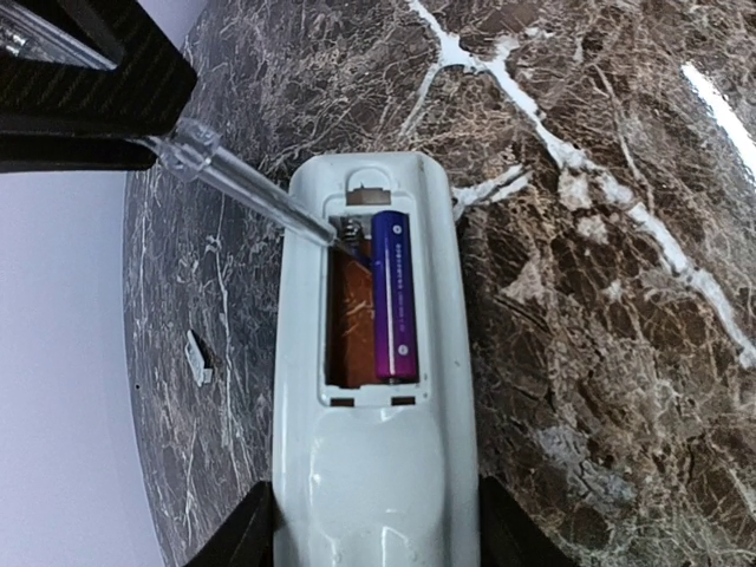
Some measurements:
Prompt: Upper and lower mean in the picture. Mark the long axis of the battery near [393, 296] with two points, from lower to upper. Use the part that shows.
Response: [396, 382] and [389, 210]

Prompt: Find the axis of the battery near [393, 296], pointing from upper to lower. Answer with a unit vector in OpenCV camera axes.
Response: x=0.02, y=0.93, z=-0.37

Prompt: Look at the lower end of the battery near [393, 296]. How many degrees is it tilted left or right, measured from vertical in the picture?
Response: Right by 2°.

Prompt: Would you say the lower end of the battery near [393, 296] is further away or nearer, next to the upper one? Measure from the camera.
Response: Nearer.

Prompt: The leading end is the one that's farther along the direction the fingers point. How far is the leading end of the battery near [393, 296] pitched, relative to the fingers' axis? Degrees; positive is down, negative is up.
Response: -45

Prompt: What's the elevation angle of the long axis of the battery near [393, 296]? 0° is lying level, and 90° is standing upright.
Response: 11°.

